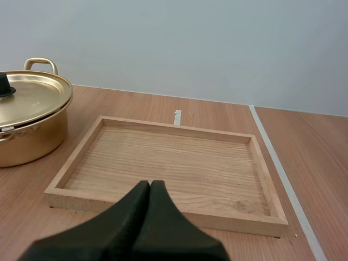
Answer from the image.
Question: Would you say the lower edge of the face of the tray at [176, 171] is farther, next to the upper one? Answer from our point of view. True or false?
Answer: false

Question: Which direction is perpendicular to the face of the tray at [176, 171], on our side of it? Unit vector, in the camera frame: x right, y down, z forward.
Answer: (0.09, -0.81, -0.59)

